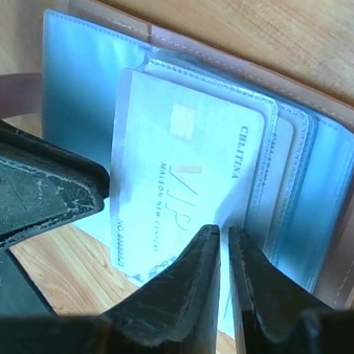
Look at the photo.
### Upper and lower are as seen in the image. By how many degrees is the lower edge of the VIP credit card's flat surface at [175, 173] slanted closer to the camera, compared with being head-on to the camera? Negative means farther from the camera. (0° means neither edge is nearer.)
-20

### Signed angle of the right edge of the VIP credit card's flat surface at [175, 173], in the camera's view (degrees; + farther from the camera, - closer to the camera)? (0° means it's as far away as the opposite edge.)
-36

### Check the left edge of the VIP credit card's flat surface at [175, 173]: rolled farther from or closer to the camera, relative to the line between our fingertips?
Farther

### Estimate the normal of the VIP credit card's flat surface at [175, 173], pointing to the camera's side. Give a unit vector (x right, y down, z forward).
(-0.56, 0.28, -0.78)

